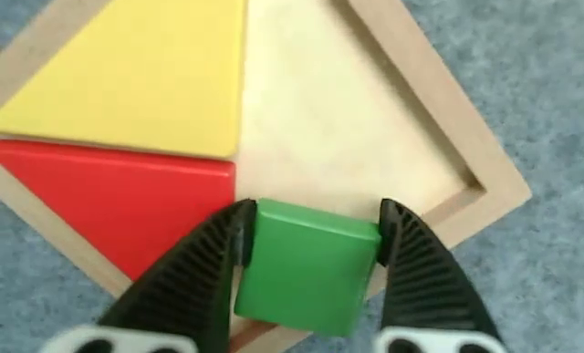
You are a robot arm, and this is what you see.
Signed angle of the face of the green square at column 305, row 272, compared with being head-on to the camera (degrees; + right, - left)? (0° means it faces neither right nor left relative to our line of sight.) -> -2
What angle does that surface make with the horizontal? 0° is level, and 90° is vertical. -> 4°
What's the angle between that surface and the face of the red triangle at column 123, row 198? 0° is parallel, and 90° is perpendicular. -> 4°
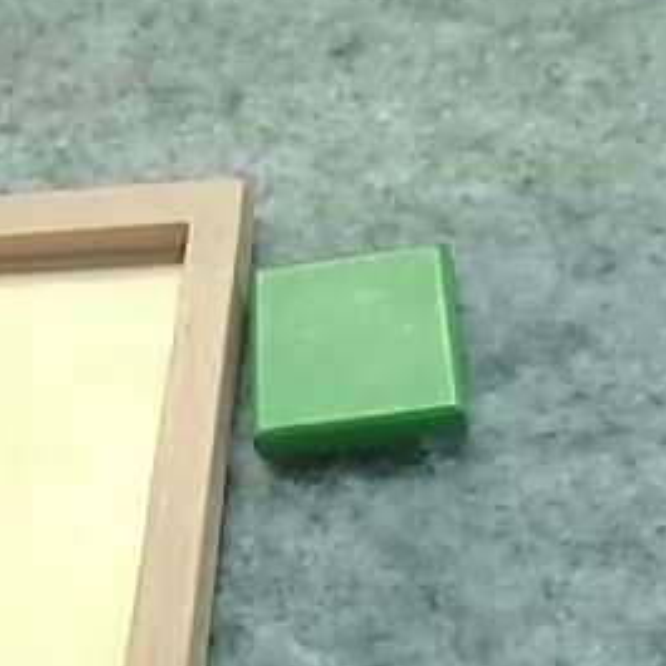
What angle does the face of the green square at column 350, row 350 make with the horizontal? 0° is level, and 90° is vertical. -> 1°
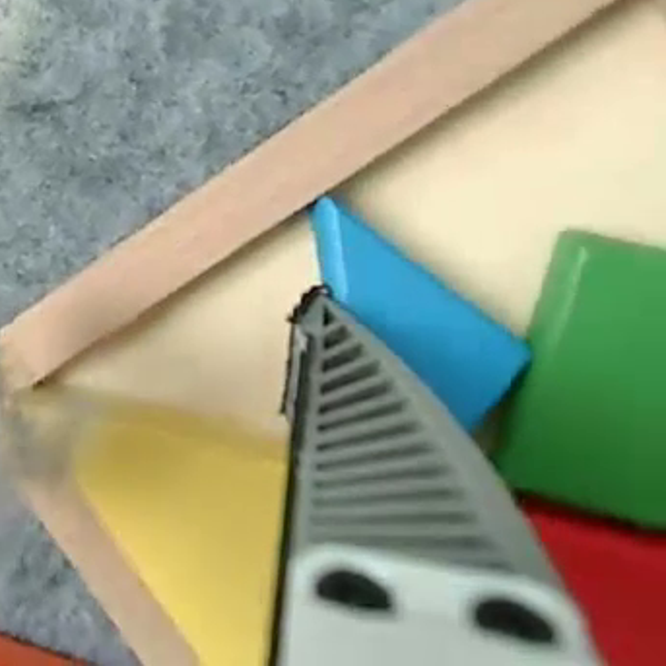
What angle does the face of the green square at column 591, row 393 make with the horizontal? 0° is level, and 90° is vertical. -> 1°
